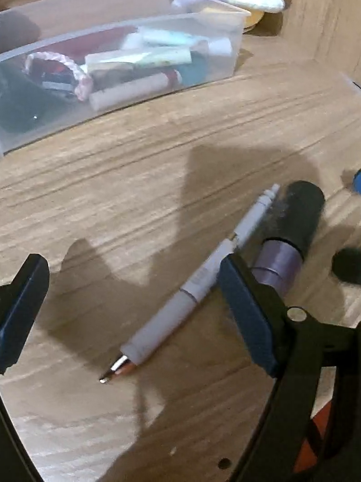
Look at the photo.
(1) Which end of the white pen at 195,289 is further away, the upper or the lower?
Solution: The upper end
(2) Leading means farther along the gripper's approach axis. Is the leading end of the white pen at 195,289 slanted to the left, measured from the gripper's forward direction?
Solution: No
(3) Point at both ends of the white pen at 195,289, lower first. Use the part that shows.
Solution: 101,382 and 275,183
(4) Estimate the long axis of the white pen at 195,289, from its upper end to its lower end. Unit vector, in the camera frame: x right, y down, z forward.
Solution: (-0.62, 0.65, -0.43)
